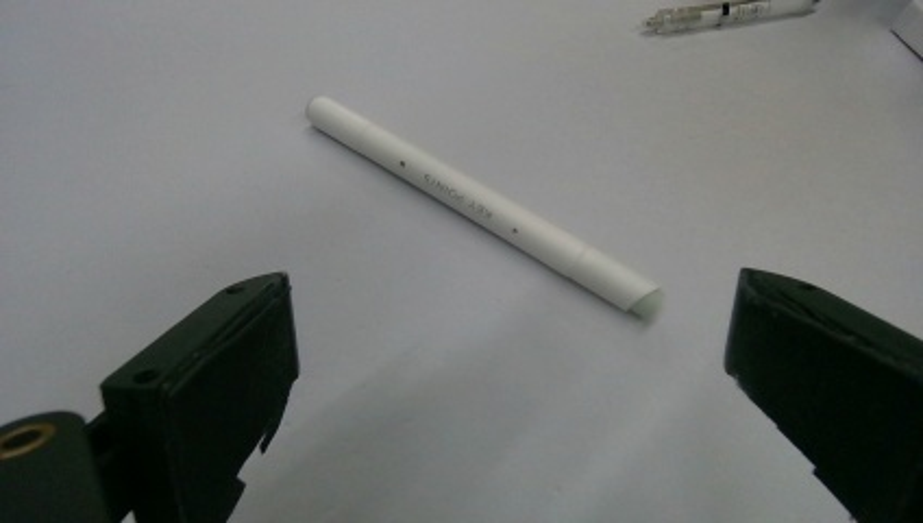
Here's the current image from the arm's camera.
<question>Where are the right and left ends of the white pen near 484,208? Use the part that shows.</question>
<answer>658,310 and 308,104</answer>
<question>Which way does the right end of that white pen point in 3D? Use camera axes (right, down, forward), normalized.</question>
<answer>(0.82, 0.52, -0.24)</answer>
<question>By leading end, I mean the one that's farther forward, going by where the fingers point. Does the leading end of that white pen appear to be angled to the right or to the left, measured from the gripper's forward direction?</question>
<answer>to the left</answer>
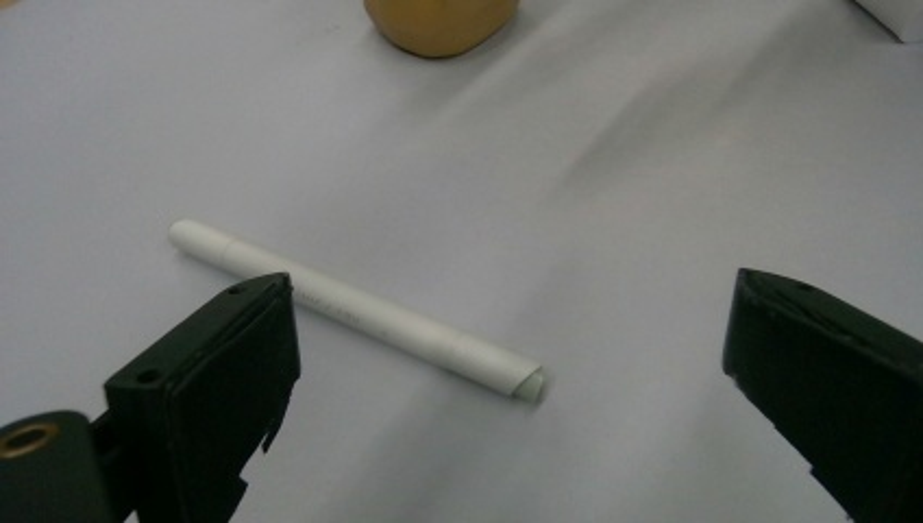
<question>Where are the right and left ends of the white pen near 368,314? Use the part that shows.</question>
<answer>546,391 and 171,227</answer>
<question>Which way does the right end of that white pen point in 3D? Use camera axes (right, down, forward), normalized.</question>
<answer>(0.90, 0.35, -0.25)</answer>
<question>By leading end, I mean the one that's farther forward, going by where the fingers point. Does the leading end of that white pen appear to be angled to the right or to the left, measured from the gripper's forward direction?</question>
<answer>to the left</answer>
